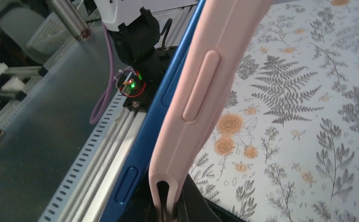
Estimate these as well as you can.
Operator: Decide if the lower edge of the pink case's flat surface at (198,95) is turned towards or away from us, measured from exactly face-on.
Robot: Away from us.
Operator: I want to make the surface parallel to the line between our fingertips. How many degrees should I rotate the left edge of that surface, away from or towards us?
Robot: Turn it towards us by 3 deg.
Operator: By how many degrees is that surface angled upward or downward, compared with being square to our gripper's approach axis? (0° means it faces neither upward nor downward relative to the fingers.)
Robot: 0 deg.
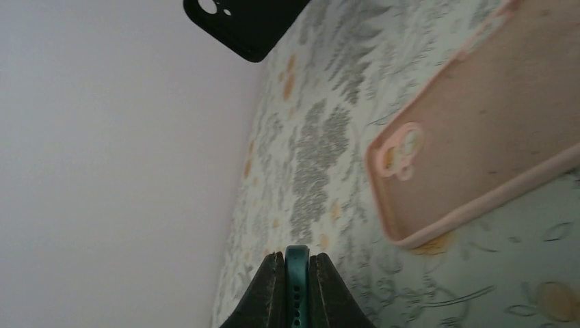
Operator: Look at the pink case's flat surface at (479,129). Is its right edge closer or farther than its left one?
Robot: Closer.
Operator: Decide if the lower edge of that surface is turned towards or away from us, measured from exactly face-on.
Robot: Towards us.
